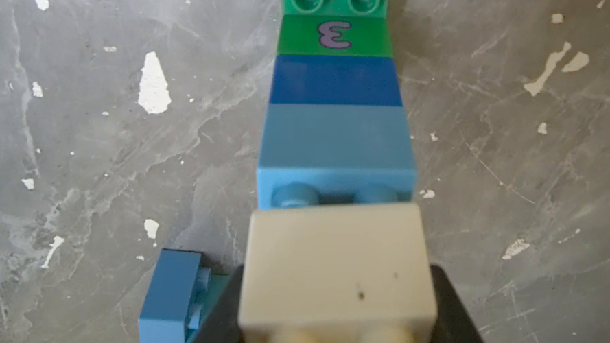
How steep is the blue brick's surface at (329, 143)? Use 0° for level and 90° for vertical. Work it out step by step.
Normal (right, down, forward): x=0.02, y=-0.64, z=-0.77
Up: x=-0.04, y=0.73, z=-0.68
Result: 87°
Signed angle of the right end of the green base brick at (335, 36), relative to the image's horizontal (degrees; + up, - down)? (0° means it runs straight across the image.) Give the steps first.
Ends: right (392, 40); left (277, 33)
Result: -4
